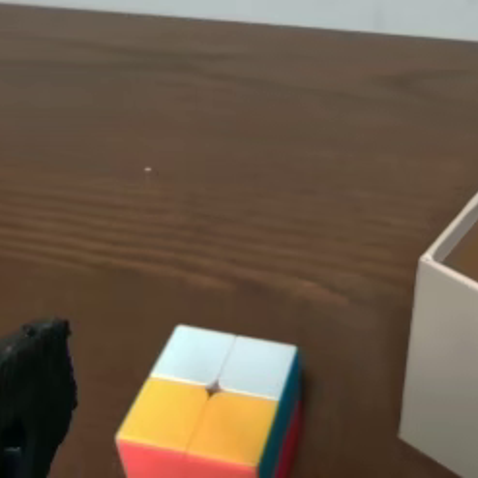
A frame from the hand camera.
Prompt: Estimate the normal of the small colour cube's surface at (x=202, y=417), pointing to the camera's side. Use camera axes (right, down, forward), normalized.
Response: x=-0.07, y=-0.74, z=-0.67

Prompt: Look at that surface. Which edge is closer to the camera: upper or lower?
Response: the lower edge

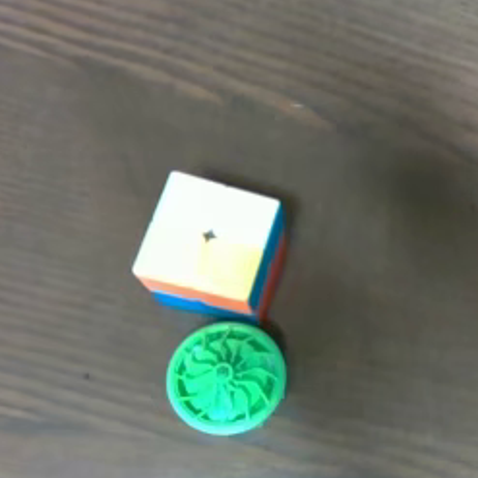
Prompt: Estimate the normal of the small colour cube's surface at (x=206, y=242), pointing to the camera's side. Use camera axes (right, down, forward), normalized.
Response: x=-0.11, y=-0.32, z=-0.94

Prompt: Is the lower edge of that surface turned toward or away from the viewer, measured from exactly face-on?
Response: toward the viewer

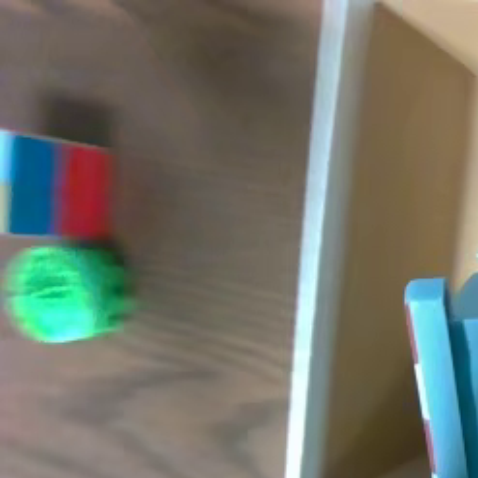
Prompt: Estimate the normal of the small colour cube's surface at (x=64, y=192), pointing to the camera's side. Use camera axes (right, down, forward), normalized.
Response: x=0.72, y=0.14, z=-0.68

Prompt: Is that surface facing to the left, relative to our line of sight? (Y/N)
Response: N

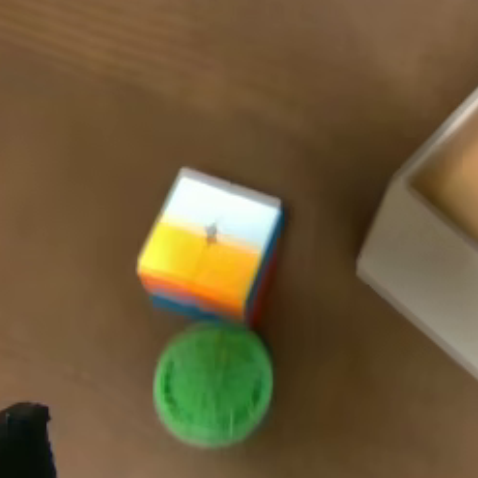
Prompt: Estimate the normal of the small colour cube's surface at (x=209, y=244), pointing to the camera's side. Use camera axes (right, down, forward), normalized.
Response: x=-0.03, y=-0.35, z=-0.94

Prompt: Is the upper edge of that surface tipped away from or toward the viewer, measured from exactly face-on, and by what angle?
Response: 20° away from the viewer

